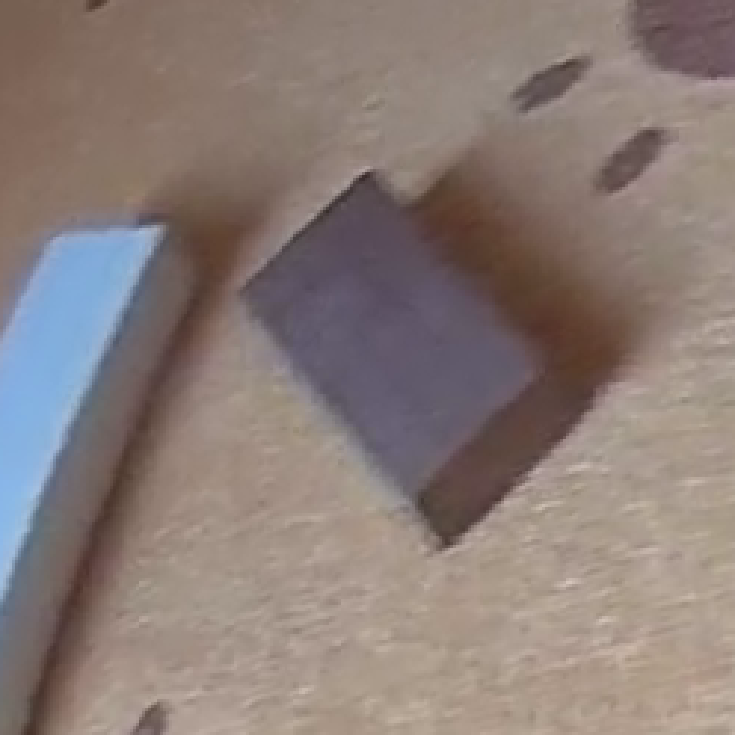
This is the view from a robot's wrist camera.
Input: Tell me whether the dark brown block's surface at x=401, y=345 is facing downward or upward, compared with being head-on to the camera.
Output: Upward.
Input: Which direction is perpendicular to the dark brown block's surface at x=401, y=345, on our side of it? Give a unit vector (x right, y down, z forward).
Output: [-0.47, -0.54, -0.70]
